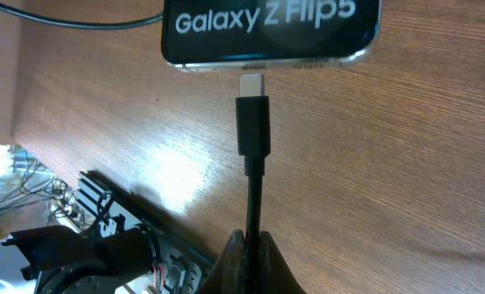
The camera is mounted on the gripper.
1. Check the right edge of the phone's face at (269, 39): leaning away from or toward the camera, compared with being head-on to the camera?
toward
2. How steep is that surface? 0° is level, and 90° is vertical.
13°
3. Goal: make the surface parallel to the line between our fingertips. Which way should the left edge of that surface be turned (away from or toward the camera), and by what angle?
turn it 17° toward the camera
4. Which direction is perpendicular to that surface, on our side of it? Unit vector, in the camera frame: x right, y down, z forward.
(-0.34, 0.05, -0.94)
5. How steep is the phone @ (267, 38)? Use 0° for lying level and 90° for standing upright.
13°
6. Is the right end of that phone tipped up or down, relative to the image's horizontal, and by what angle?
1° down
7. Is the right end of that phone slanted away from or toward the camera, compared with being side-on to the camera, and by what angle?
18° toward
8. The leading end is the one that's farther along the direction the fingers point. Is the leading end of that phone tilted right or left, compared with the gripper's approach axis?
left
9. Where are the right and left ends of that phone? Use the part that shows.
(377, 41) and (160, 35)
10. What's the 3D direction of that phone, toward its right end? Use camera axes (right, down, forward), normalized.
(0.93, 0.14, -0.33)
